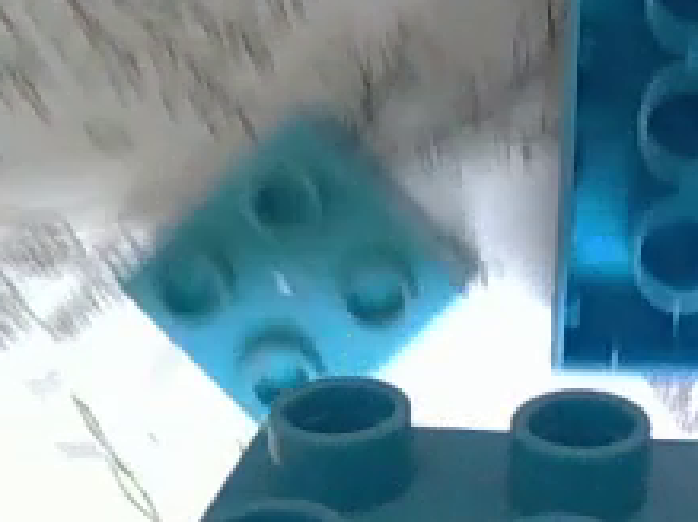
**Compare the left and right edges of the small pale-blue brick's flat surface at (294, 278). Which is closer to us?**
right

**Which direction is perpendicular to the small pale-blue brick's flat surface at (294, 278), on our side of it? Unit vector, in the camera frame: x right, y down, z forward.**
[-0.19, 0.17, -0.97]

